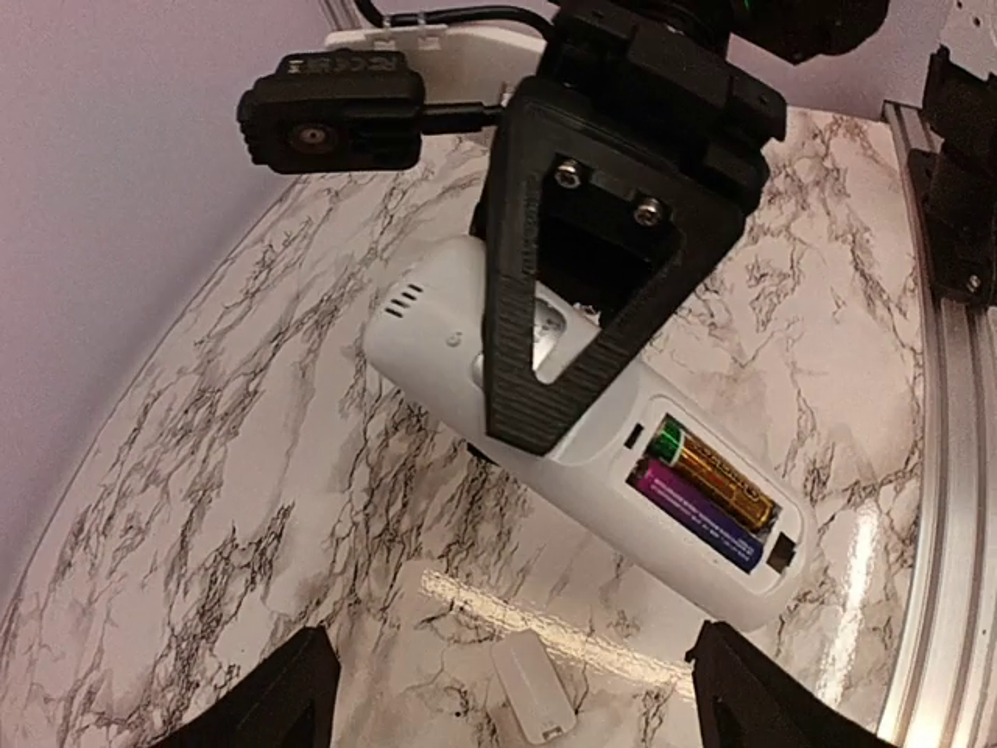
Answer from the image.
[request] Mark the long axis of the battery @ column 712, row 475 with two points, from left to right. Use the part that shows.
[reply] column 655, row 429 and column 768, row 522
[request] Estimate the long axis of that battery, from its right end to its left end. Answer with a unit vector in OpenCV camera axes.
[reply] x=-0.79, y=-0.61, z=0.02
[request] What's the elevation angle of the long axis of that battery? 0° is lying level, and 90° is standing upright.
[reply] 33 deg
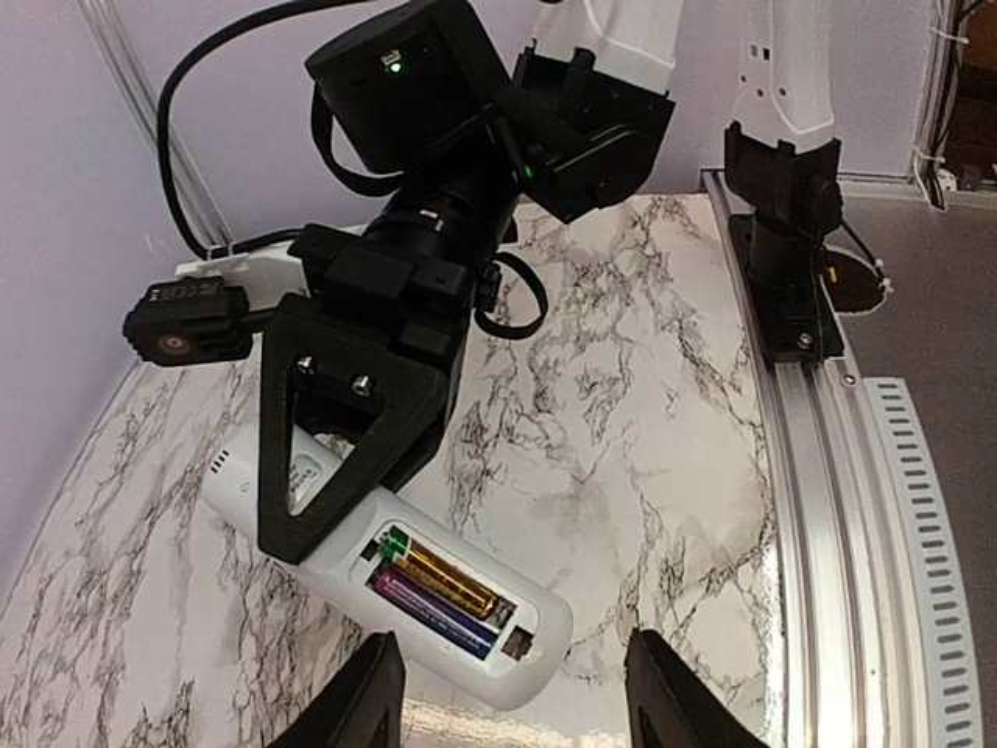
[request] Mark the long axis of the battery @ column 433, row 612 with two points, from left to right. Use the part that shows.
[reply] column 375, row 573 and column 491, row 649
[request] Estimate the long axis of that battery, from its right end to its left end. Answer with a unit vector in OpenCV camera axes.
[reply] x=-0.84, y=-0.53, z=0.14
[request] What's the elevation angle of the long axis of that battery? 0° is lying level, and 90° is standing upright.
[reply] 25 deg
